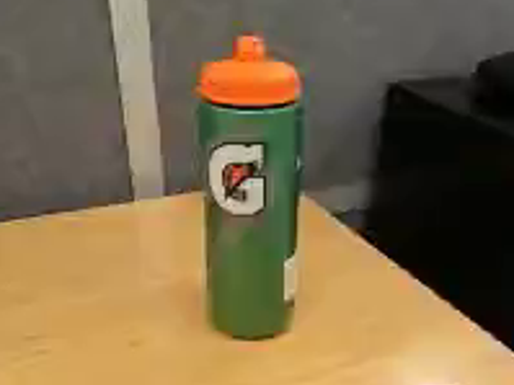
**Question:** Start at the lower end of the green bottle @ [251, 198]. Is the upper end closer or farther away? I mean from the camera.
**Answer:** closer

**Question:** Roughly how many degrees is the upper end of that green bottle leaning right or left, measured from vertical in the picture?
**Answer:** left by 1 degree

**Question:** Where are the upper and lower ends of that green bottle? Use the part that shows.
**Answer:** [248, 37] and [253, 337]

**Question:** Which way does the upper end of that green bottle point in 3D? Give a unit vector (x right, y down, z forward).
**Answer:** [-0.01, -0.94, -0.35]

